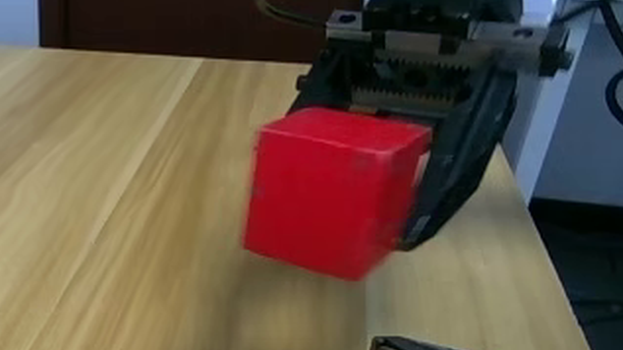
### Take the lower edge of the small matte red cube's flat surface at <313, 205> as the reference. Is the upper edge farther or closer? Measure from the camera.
Closer.

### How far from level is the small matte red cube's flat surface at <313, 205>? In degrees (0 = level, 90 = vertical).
84 degrees.

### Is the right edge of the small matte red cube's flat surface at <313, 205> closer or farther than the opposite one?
Closer.

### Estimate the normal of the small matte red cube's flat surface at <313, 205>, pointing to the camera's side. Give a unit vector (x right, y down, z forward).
[-0.36, 0.17, -0.92]

